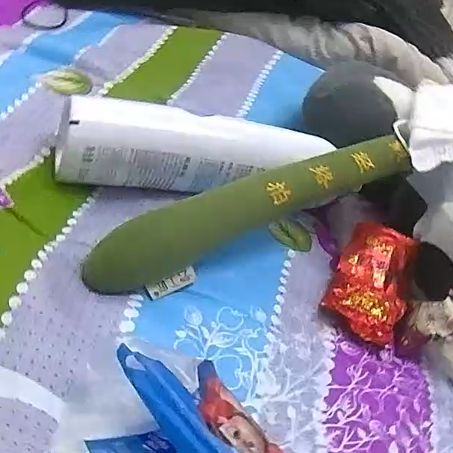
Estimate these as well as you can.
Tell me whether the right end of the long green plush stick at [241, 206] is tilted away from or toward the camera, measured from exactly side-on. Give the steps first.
Ends: right [405, 147]; left [84, 282]
Axis, left to right (right, down, forward): (0.81, -0.37, 0.46)
Result: away from the camera
